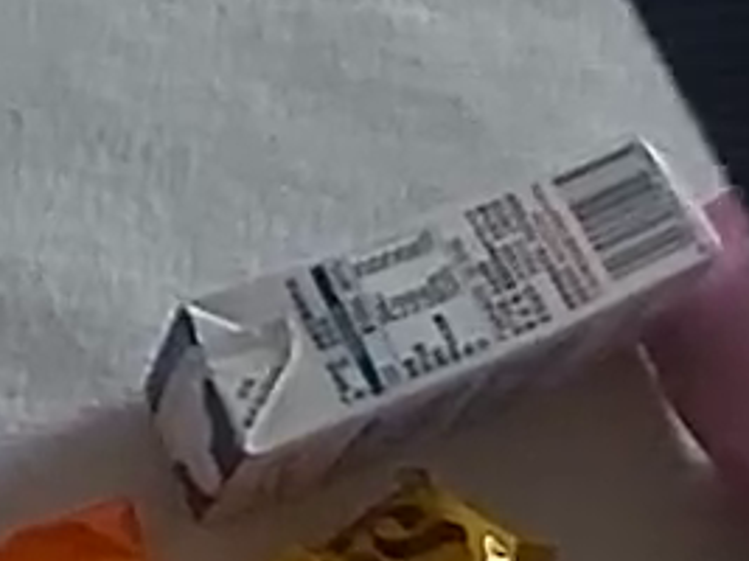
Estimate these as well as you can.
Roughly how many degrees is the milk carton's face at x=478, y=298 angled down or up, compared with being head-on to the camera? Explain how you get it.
Normal (right, down, forward): x=0.23, y=-0.40, z=-0.89
Result: up by 24 deg
